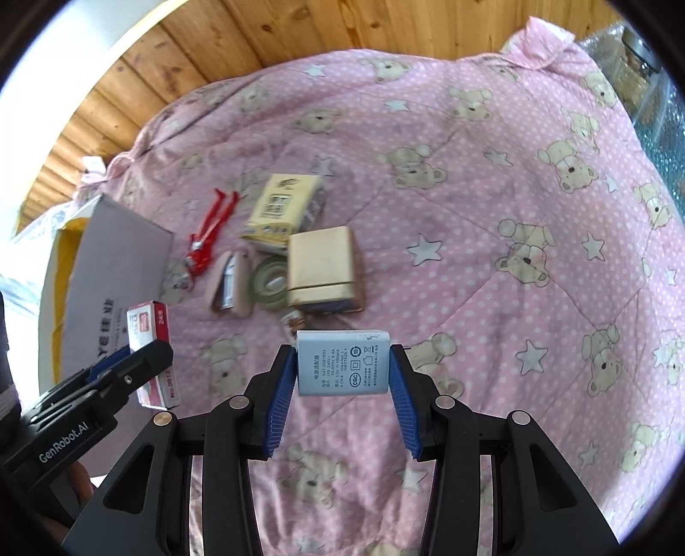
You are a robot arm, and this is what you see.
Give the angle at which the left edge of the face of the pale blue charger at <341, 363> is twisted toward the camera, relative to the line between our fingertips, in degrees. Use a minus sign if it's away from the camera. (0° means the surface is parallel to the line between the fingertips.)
8
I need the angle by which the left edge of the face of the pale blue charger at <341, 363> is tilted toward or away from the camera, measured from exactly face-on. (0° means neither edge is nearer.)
9 degrees toward the camera
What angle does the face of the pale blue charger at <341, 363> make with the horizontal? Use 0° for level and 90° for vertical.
24 degrees
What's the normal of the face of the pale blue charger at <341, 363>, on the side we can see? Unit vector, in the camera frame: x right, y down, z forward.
[0.16, -0.16, -0.97]
